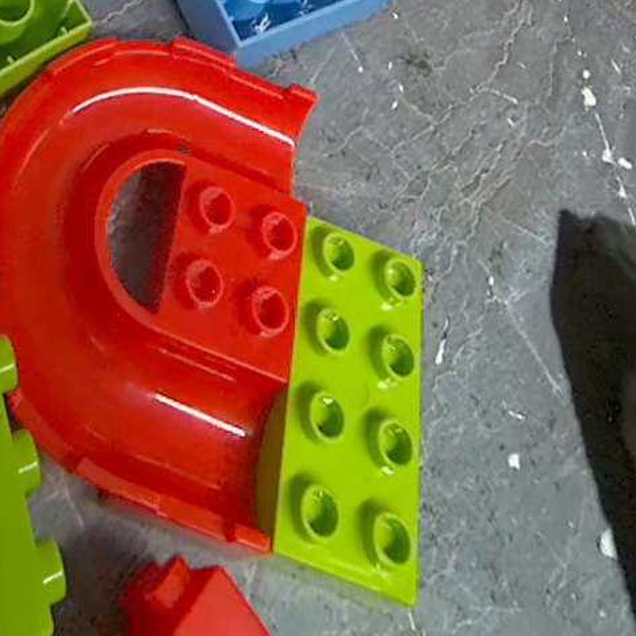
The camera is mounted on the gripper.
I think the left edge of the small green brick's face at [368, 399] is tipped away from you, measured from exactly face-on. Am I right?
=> nope
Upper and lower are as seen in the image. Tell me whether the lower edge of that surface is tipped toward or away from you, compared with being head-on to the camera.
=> toward
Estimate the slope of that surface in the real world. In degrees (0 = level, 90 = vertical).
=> 1 degree
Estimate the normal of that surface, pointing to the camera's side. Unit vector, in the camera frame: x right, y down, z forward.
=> (0.44, -0.24, -0.86)
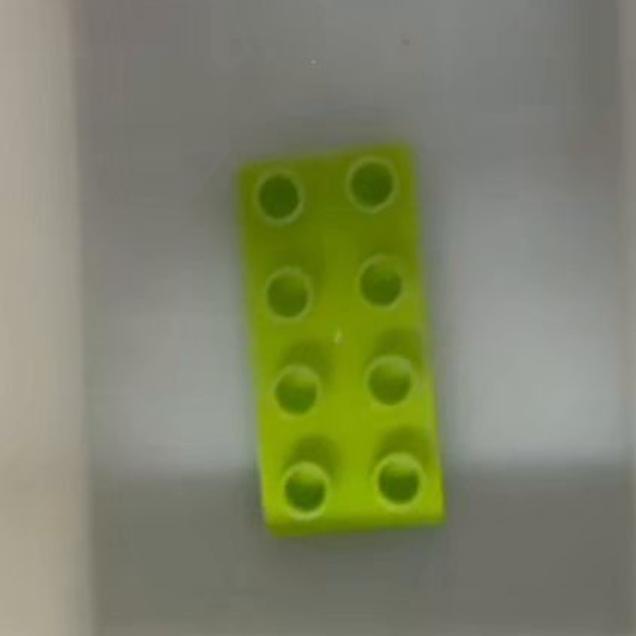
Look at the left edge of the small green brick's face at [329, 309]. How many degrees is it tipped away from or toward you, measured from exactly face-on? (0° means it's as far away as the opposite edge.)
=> toward by 2 degrees
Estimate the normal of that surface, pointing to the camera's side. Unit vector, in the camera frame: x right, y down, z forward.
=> (0.03, -0.10, -0.99)
